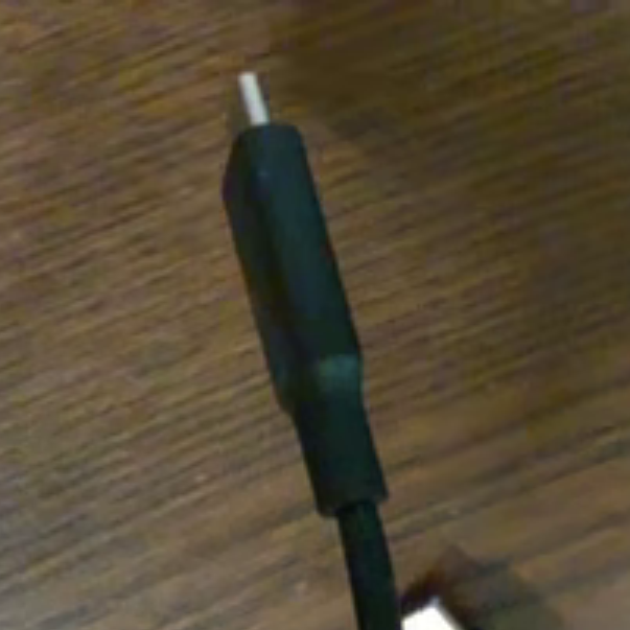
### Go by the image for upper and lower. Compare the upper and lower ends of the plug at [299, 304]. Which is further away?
upper

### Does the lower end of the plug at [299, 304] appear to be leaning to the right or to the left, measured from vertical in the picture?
right

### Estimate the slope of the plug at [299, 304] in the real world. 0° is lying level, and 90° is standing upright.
30°

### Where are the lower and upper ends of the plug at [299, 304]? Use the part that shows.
[353, 510] and [240, 75]

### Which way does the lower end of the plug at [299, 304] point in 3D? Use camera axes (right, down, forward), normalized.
x=0.23, y=0.90, z=-0.37

